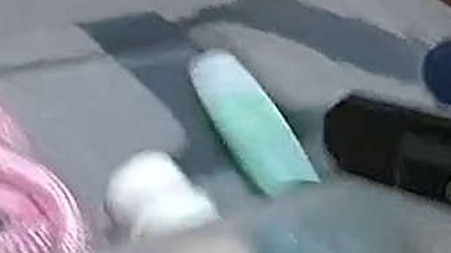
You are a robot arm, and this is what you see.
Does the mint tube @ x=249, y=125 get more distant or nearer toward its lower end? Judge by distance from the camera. nearer
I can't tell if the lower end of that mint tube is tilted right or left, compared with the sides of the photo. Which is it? right
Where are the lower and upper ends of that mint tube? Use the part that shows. x=296, y=197 and x=201, y=54
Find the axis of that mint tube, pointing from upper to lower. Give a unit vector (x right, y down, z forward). x=0.47, y=0.71, z=-0.52
